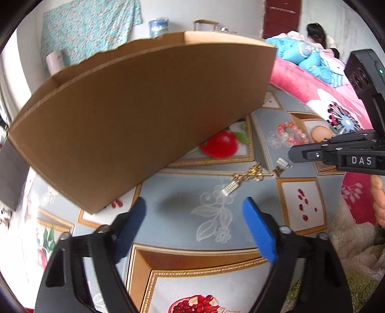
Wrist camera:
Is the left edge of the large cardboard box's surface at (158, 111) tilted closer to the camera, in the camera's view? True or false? true
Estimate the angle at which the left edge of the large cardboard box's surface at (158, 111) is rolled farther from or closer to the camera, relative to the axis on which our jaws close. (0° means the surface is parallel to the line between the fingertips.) closer to the camera by 40°
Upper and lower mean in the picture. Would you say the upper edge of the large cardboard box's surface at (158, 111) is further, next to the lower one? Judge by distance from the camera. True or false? false
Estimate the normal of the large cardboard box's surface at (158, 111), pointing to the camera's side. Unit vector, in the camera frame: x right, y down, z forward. [0.64, 0.62, -0.45]
